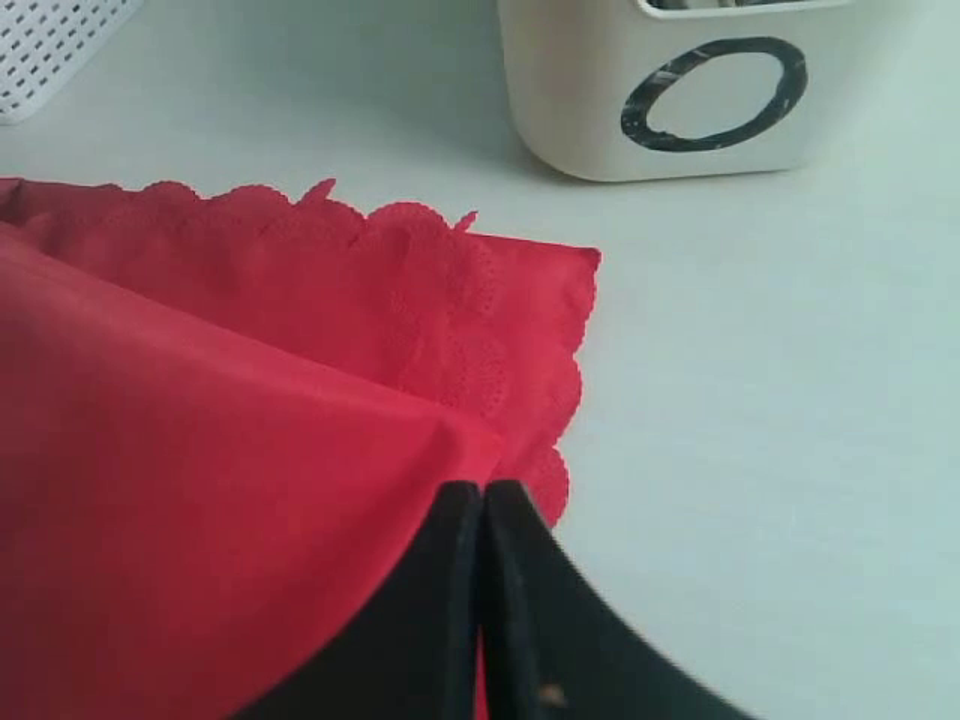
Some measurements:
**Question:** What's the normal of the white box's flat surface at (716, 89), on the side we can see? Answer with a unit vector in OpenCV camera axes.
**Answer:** x=0.02, y=0.94, z=-0.35

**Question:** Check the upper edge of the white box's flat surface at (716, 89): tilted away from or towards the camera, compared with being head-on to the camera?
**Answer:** Towards

